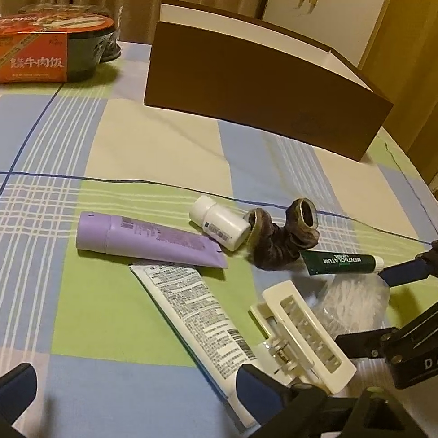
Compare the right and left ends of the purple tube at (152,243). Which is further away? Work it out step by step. Ends: right (227,258); left (77,228)
Axis, left to right (right, down, forward): x=0.90, y=0.22, z=0.37
Result: right
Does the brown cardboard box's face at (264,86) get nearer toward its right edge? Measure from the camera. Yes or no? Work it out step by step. Normal (right, down, forward): x=0.07, y=0.72, z=-0.69
Result: no
